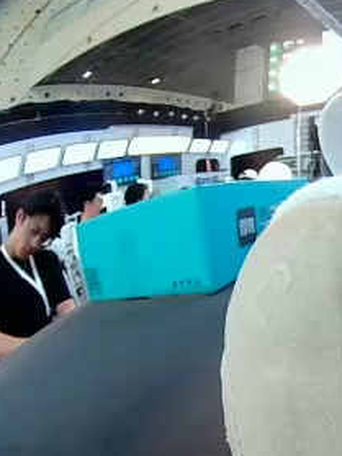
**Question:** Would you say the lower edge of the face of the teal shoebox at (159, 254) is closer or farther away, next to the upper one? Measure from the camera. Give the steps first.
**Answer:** Normal (right, down, forward): [-0.65, 0.18, -0.74]
Result: farther away

